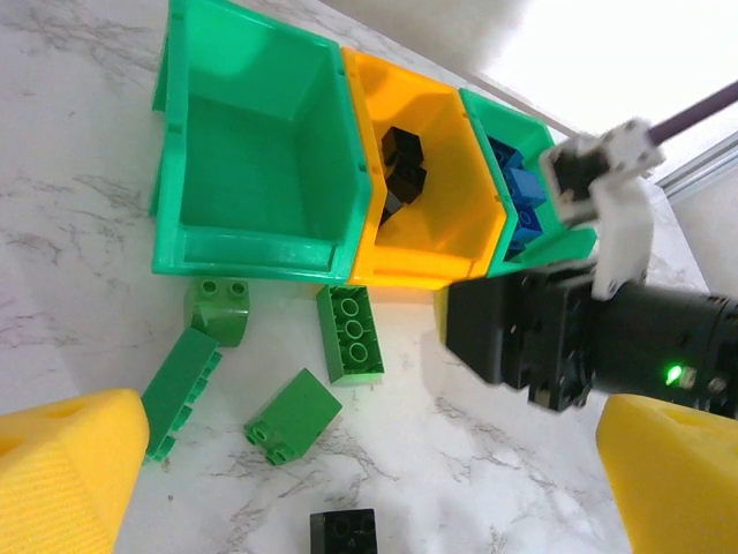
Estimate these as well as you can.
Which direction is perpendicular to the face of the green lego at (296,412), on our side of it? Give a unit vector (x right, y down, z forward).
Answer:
[0.49, -0.46, -0.74]
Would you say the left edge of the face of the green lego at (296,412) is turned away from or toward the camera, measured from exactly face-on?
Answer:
Toward.
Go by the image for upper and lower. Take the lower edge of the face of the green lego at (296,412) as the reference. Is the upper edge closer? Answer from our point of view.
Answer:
Nope.
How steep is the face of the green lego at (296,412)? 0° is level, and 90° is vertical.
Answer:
1°.
